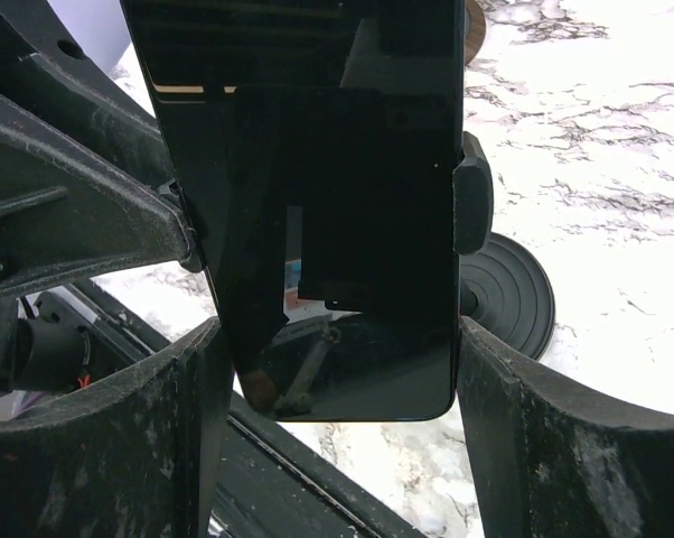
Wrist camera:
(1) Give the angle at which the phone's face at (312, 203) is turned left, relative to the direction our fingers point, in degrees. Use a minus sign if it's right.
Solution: 2
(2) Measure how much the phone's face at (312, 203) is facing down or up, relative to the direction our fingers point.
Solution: 16 degrees up
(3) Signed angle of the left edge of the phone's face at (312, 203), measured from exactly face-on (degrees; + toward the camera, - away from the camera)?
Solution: -8
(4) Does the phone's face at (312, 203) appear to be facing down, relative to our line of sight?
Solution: yep
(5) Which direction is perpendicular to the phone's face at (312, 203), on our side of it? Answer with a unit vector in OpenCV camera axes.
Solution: x=-0.08, y=0.55, z=-0.83
